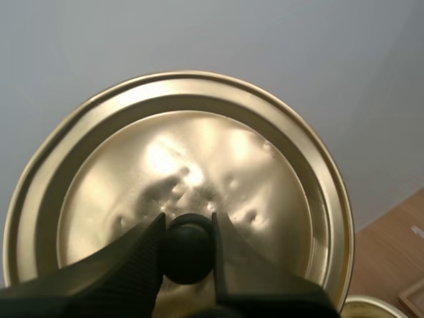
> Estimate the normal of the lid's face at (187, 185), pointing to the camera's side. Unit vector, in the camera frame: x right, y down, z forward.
x=0.04, y=-0.07, z=-1.00
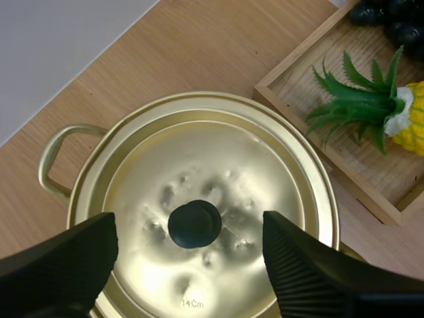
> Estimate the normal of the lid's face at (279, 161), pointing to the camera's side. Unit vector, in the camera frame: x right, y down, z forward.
x=-0.12, y=-0.17, z=-0.98
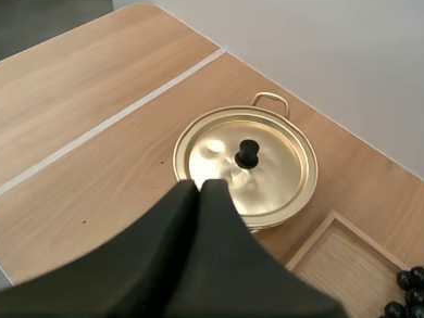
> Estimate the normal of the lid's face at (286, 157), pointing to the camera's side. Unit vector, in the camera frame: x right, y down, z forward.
x=0.05, y=-0.60, z=-0.80
